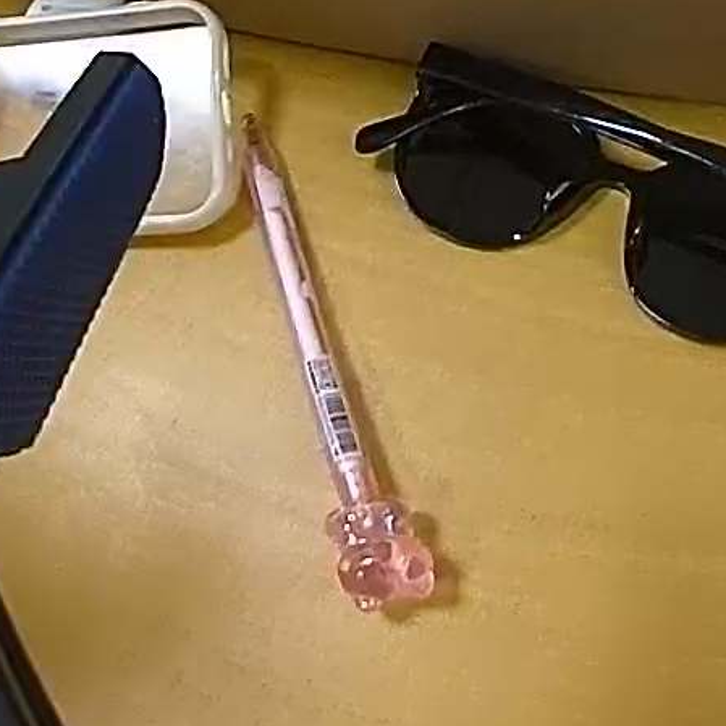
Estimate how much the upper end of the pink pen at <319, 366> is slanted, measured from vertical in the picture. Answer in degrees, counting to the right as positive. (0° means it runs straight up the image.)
-17
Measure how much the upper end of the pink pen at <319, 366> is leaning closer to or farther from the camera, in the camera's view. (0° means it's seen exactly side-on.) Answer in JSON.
{"direction": "farther", "degrees": 28}
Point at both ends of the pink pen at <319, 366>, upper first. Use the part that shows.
<251, 117> and <401, 608>
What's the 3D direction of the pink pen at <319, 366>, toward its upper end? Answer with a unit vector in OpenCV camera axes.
(-0.26, -0.86, 0.44)
